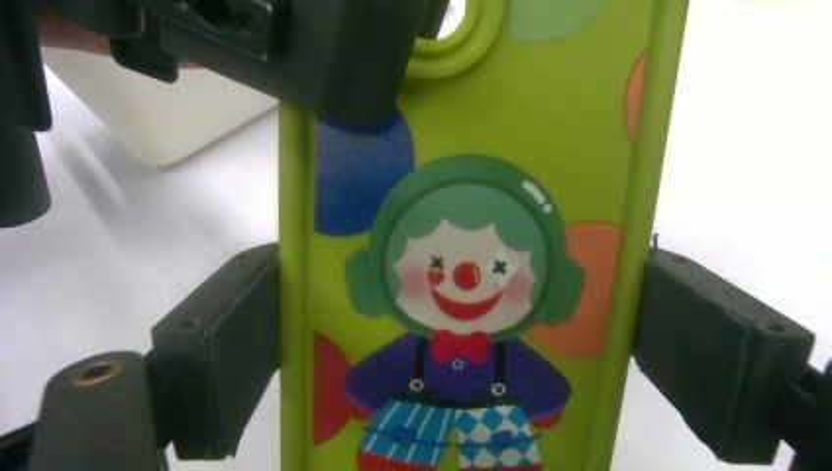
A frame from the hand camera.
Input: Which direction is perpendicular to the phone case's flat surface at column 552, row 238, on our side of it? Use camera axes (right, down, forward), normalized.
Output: x=-0.03, y=0.18, z=-0.98
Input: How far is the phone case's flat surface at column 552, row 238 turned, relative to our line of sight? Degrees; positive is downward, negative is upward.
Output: 11
